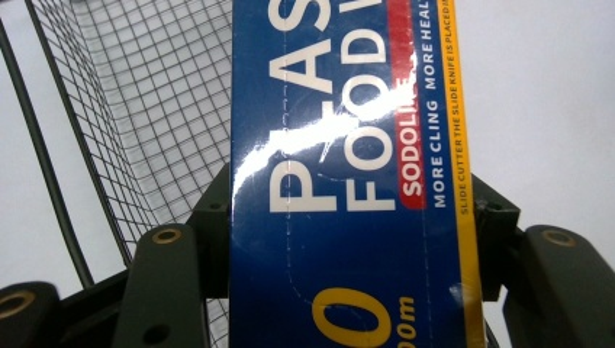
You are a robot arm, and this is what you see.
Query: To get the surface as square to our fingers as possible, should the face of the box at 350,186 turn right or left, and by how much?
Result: turn it right by 5 degrees
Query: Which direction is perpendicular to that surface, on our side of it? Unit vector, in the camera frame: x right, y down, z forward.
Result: (-0.08, -0.13, -0.99)
